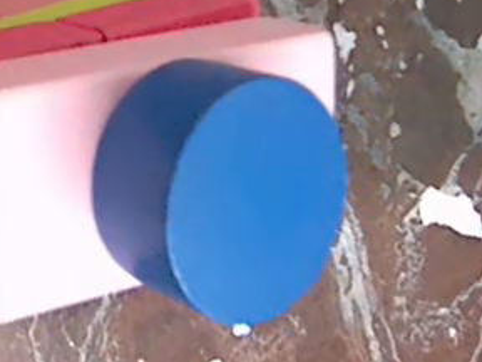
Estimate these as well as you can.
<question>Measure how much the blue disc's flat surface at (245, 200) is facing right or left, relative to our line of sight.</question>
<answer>Right by 44°</answer>
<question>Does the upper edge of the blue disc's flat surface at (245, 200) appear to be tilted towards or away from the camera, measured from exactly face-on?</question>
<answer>Towards the camera</answer>
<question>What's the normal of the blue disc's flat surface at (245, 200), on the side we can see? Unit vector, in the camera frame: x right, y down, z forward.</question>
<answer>x=0.67, y=0.22, z=-0.70</answer>
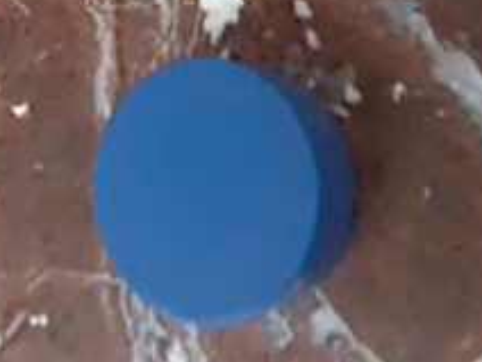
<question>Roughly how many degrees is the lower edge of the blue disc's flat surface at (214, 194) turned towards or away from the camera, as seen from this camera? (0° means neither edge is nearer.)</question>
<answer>Away from the camera by 1°</answer>
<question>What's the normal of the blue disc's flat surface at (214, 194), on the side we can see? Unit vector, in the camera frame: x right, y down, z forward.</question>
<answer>x=-0.34, y=0.02, z=-0.94</answer>
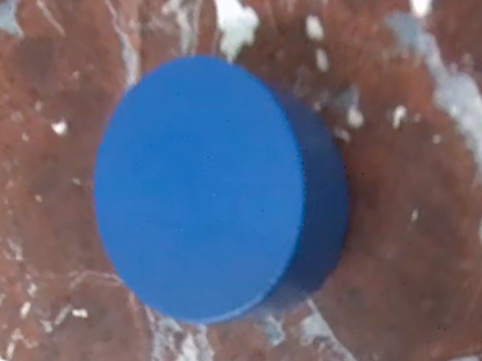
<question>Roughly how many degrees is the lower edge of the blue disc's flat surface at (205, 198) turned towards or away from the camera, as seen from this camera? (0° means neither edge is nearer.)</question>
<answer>Towards the camera by 4°</answer>
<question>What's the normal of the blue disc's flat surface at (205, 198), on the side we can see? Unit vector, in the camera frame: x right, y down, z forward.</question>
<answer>x=-0.47, y=-0.08, z=-0.88</answer>
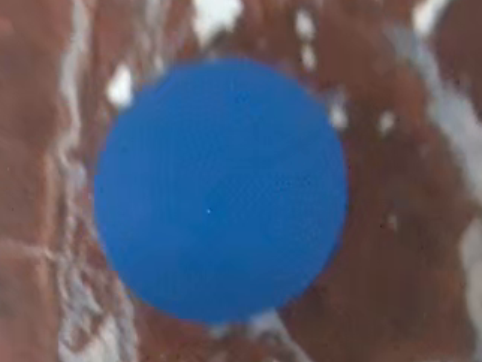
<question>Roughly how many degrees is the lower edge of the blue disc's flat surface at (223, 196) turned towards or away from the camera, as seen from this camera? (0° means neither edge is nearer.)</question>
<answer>Away from the camera by 3°</answer>
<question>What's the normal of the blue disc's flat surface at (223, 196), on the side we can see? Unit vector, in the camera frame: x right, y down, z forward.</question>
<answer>x=0.11, y=0.03, z=-0.99</answer>
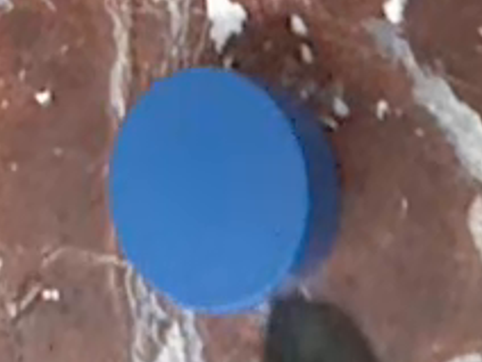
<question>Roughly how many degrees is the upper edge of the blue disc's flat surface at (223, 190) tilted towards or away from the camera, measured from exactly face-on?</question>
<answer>Towards the camera by 2°</answer>
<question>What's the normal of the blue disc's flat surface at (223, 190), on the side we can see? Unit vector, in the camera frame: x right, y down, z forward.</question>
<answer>x=-0.32, y=0.03, z=-0.95</answer>
